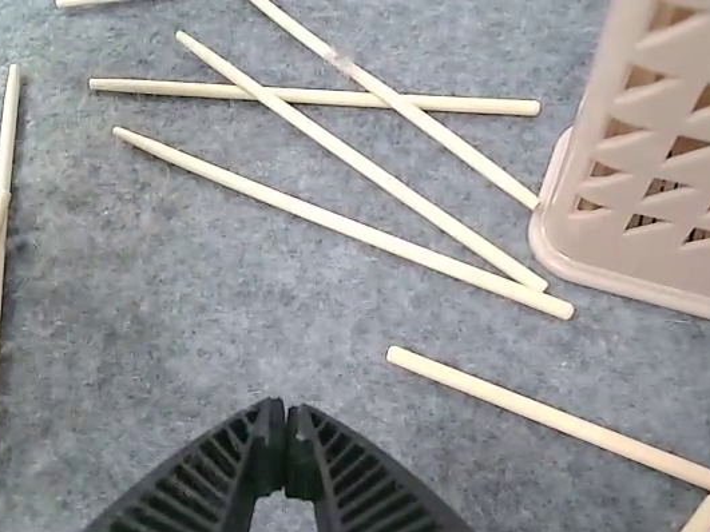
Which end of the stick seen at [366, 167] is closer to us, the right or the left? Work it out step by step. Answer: Ends: right [544, 289]; left [176, 35]
Axis, left to right (right, down, forward): x=0.72, y=0.56, z=-0.41
Result: the right end
